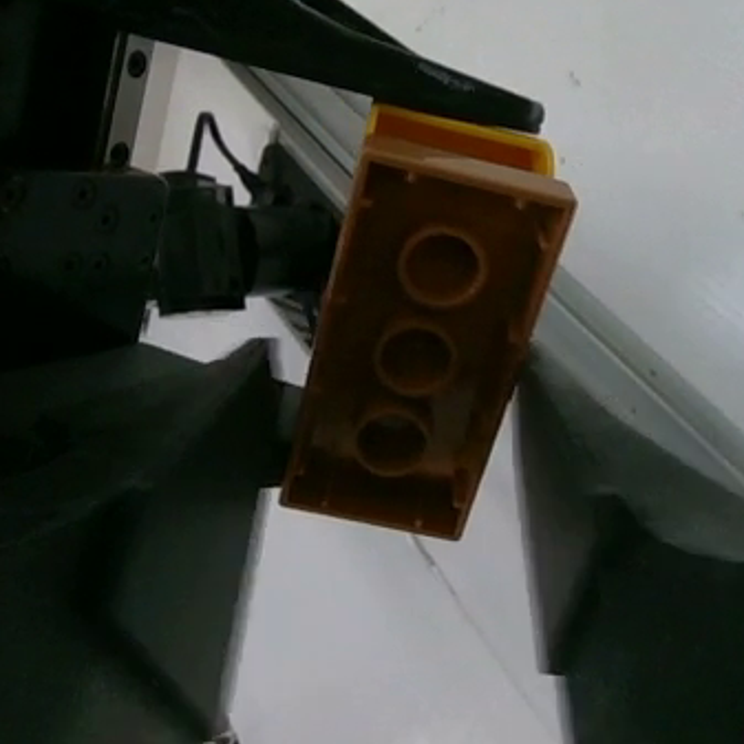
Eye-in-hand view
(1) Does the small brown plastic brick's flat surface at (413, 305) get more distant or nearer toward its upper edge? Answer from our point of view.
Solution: nearer
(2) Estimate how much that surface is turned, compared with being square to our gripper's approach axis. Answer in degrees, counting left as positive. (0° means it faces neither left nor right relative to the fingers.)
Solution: 1
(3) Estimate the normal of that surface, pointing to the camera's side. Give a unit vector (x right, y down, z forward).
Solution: [-0.08, 0.52, -0.85]
